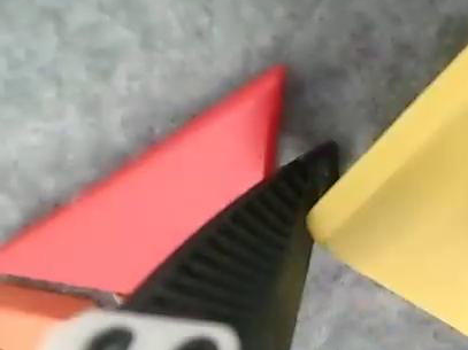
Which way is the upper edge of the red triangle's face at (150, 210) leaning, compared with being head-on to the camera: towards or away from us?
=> towards us
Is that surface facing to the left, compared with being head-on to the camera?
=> yes
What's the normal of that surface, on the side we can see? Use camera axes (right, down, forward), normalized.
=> x=-0.25, y=0.57, z=-0.78
